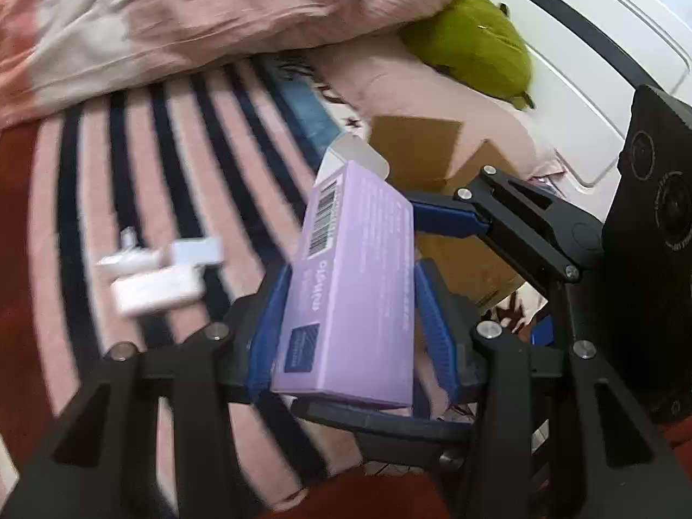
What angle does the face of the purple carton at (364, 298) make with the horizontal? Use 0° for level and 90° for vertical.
11°

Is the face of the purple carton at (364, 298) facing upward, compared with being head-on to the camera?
Yep

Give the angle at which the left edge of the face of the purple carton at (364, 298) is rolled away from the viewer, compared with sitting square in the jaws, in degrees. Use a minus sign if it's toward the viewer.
-33

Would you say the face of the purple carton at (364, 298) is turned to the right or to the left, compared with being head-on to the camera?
To the right

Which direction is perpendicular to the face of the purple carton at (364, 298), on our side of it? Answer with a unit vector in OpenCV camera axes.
[0.55, -0.41, -0.73]

